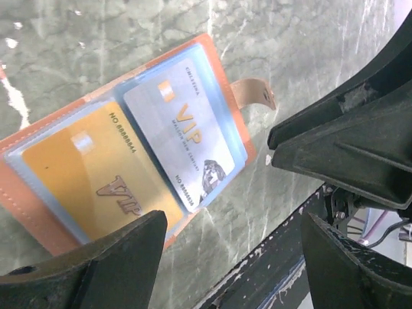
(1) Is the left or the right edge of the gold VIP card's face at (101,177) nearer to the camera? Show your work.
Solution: Normal (right, down, forward): x=0.64, y=0.06, z=-0.77
Result: the left edge
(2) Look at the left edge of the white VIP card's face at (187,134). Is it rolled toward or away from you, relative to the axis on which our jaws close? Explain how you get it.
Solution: Normal (right, down, forward): x=0.68, y=0.02, z=-0.74
Line between the fingertips: x=0.99, y=-0.01, z=-0.15
Result: toward me
